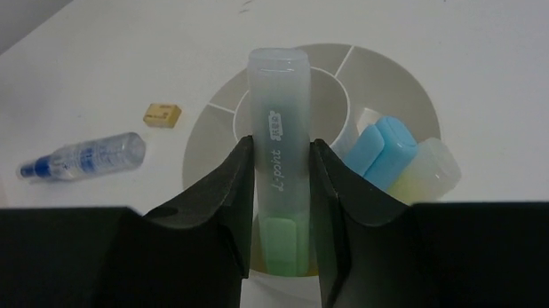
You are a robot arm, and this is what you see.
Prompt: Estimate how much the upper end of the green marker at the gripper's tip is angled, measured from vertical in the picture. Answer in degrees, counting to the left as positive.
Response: 3

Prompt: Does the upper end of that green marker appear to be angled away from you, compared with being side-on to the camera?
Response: No

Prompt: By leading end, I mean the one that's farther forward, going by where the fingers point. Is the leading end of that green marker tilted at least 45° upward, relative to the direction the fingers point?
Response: Yes

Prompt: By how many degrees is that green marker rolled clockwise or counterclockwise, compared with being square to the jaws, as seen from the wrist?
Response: 2° counterclockwise

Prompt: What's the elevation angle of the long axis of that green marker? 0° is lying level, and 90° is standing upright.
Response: 56°

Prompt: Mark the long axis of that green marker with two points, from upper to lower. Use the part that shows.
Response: (276, 48) and (289, 276)

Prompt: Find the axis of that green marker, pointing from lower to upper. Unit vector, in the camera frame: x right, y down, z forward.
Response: x=-0.06, y=-0.88, z=-0.47

